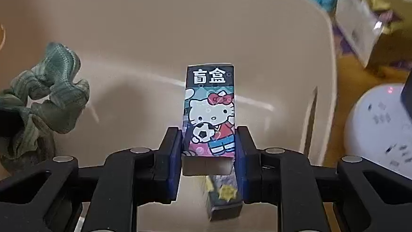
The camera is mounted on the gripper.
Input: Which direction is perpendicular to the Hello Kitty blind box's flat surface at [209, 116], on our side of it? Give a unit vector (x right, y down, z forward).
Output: (-0.05, -0.54, -0.84)
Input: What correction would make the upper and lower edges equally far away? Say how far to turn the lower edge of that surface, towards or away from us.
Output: turn it 33 degrees away from us
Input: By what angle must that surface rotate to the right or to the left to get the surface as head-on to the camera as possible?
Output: turn it 3 degrees to the right
